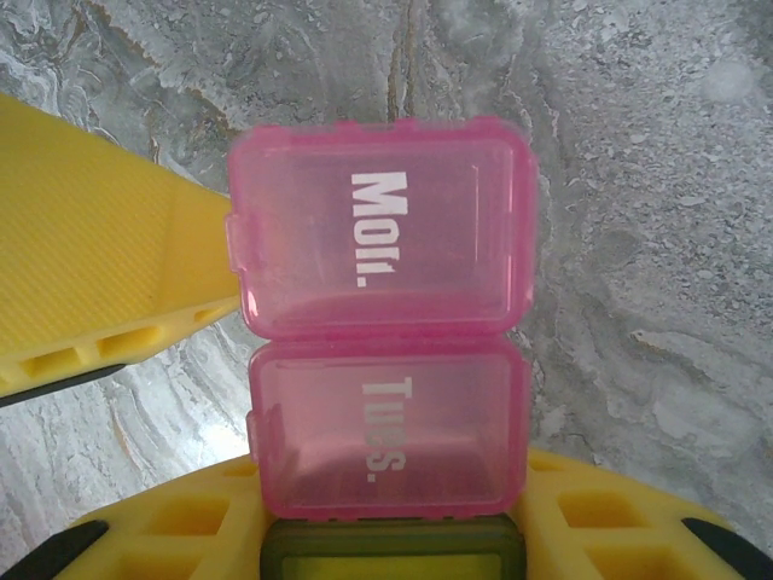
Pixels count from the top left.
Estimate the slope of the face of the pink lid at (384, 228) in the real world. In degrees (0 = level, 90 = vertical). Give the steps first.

Normal (right, down, forward): x=-0.02, y=0.21, z=-0.98
Up: x=-0.27, y=-0.09, z=-0.96
Result: 23°

